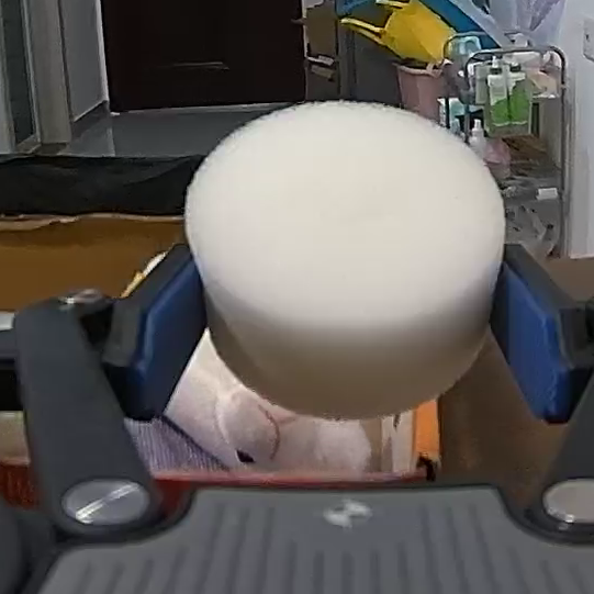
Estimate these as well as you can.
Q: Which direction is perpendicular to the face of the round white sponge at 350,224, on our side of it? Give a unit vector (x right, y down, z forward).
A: [-0.02, -0.48, -0.88]
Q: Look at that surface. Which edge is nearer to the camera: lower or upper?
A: The lower edge
